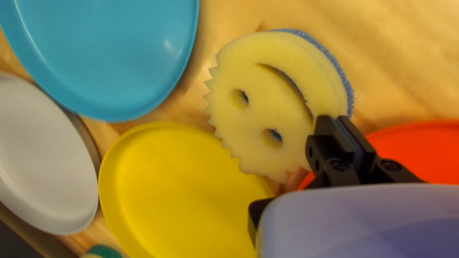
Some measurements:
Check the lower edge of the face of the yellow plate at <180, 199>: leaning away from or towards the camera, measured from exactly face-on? Away from the camera.
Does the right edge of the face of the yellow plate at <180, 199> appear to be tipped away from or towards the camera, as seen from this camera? Towards the camera.
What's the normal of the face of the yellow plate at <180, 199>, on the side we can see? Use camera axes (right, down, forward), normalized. (-0.29, 0.34, -0.90)
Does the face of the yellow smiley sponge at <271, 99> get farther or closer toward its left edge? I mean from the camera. Farther.
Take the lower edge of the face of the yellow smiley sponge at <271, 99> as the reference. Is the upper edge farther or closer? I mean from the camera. Closer.
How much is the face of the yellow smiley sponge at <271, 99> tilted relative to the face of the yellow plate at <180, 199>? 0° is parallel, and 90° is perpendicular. 19 degrees.
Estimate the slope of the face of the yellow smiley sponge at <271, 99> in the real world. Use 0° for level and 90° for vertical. 19 degrees.
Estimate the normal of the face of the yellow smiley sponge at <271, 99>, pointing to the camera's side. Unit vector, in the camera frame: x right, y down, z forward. (-0.55, 0.43, -0.72)
